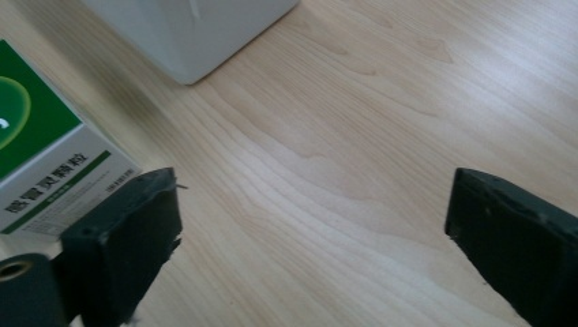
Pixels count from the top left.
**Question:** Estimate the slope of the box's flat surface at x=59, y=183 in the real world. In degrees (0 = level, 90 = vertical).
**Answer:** 90 degrees

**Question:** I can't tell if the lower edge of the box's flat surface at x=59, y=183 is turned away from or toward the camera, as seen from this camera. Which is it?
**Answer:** Away from the camera

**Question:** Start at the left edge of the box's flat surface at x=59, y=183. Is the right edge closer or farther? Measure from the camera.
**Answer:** Farther

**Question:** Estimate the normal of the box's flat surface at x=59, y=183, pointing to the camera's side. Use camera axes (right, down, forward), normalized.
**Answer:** (0.73, 0.63, -0.24)

